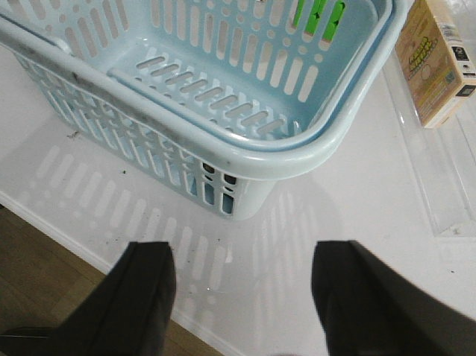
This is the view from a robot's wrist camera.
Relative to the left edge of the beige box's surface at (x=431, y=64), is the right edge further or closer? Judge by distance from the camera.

Closer.

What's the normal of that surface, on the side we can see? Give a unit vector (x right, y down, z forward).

[-0.99, 0.00, -0.12]

